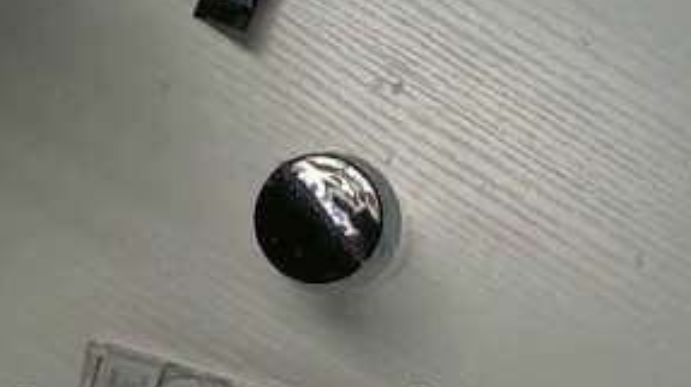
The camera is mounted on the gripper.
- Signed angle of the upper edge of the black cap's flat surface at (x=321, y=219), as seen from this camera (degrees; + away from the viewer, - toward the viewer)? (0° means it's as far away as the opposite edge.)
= 5
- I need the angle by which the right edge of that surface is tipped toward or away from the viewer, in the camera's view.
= toward by 7°
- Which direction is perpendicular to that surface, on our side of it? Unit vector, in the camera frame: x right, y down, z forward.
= [-0.10, -0.12, -0.99]
